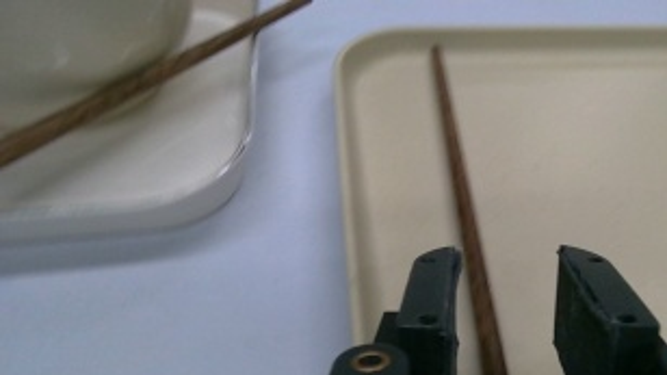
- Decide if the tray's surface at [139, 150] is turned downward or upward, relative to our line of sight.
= upward
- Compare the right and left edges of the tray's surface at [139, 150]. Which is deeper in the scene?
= the left edge
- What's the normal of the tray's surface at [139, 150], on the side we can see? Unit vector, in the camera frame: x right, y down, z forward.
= (-0.09, -0.71, -0.70)
